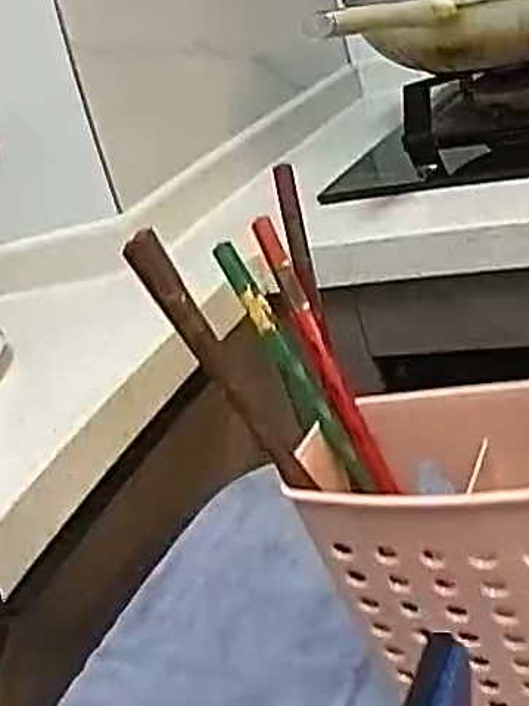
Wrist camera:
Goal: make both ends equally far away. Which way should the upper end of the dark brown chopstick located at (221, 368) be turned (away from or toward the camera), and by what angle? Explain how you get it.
Ends: upper (132, 234); lower (315, 500)
Axis, lower to upper (right, down, forward): (-0.53, -0.77, -0.36)
Result: Turn it away from the camera by 21°

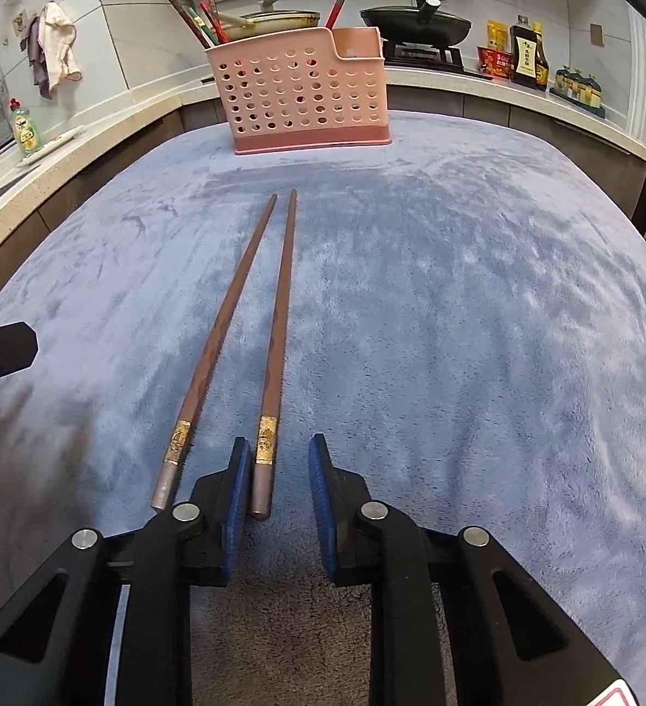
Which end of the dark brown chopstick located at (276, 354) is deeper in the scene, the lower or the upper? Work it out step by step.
Ends: upper (294, 189); lower (258, 519)
Axis, lower to upper (right, down, forward): (0.00, -0.78, 0.62)
Result: Upper

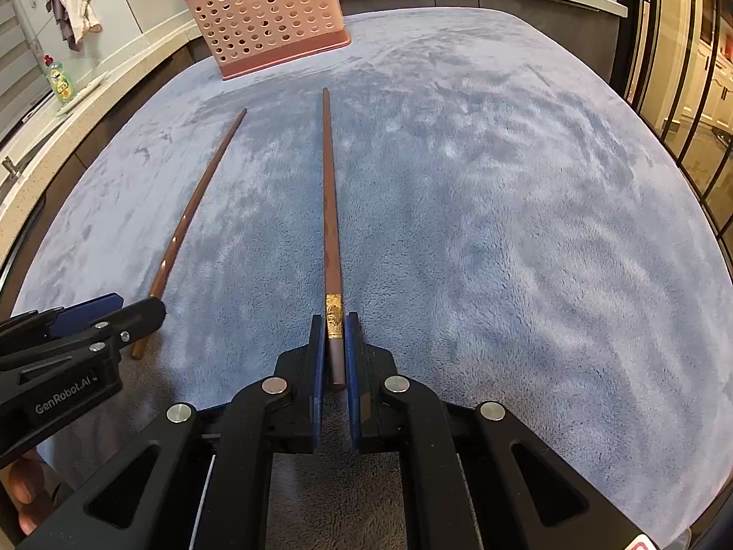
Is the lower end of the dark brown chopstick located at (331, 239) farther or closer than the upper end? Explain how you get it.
Ends: lower (337, 390); upper (326, 88)
Axis, upper to lower (right, down, forward): (0.10, 0.84, -0.53)
Result: Closer

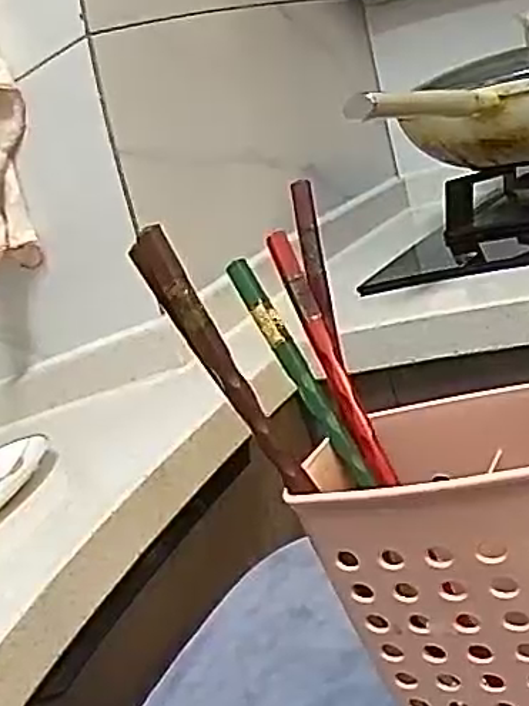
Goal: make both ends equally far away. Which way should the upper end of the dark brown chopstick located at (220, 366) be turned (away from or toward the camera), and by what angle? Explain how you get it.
Ends: upper (140, 230); lower (307, 500)
Axis, lower to upper (right, down, forward): (-0.54, -0.82, -0.18)
Result: Turn it away from the camera by 10°

